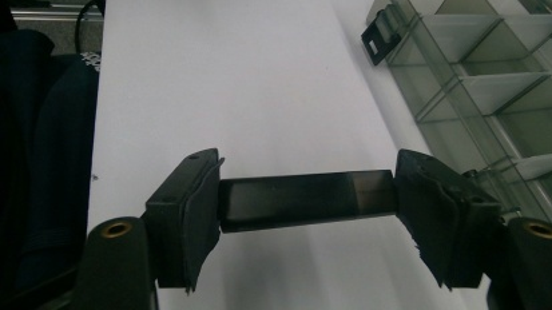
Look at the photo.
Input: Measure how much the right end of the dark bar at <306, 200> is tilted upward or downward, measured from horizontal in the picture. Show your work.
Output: Ends: right <395, 193>; left <220, 206>
Result: up by 4°
